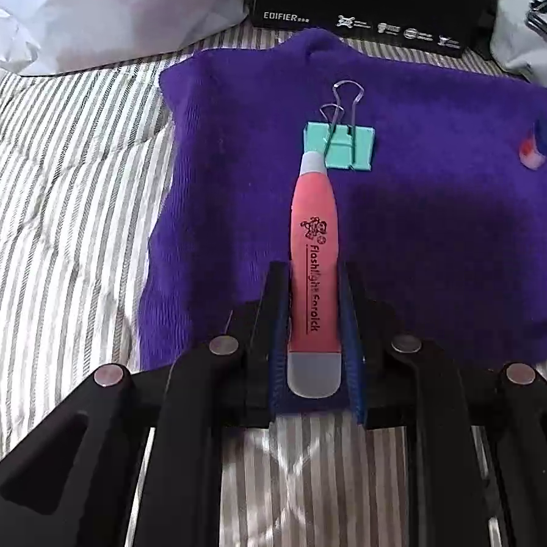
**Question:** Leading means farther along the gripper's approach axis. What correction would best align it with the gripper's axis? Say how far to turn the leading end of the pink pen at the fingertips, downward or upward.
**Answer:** turn it downward by 43 degrees

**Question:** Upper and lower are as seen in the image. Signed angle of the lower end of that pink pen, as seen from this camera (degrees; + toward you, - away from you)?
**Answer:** 20

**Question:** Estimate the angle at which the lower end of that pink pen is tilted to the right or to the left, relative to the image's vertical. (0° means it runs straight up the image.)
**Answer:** 0 degrees

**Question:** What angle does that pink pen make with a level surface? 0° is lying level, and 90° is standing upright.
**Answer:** 2 degrees

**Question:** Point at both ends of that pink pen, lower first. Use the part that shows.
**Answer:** 313,399 and 312,134

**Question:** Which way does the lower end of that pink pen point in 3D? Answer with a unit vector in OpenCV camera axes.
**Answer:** x=-0.04, y=0.96, z=-0.29

